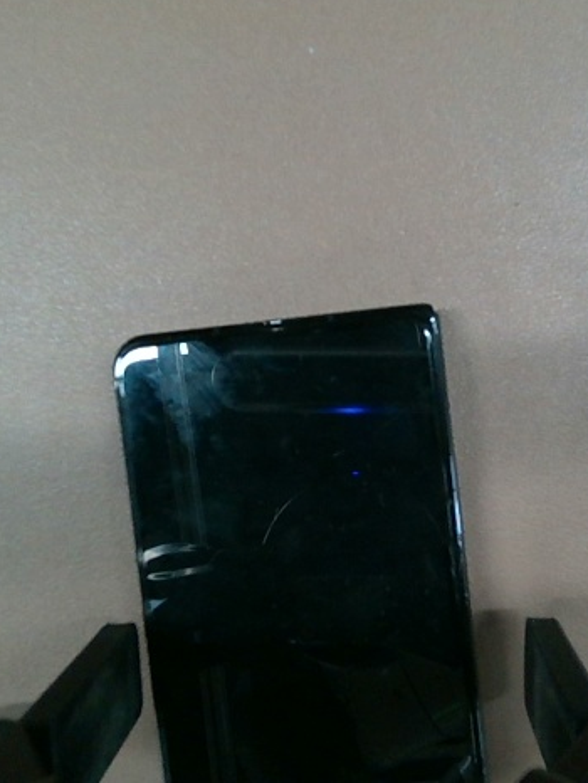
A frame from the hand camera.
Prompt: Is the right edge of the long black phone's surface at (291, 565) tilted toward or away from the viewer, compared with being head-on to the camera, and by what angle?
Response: toward by 7 deg

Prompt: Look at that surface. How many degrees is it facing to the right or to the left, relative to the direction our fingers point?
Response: right by 1 deg

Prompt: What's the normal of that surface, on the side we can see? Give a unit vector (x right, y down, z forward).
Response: (-0.11, 0.05, -0.99)

